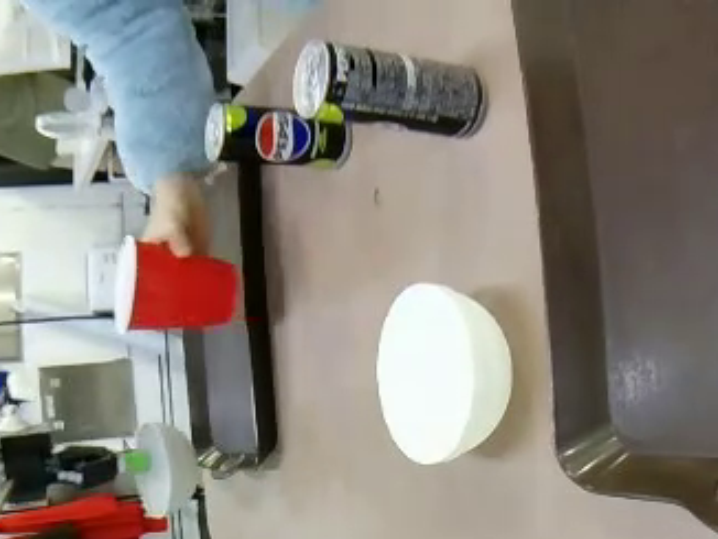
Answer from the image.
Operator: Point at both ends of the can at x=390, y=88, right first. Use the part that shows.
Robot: x=485, y=108 and x=294, y=73
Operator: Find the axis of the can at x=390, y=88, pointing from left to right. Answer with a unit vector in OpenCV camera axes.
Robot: (0.88, 0.06, 0.46)
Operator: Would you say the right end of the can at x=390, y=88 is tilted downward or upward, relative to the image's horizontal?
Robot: downward
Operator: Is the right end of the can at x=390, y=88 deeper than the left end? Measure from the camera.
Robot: yes
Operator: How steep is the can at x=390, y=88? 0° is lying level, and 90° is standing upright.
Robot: 86°
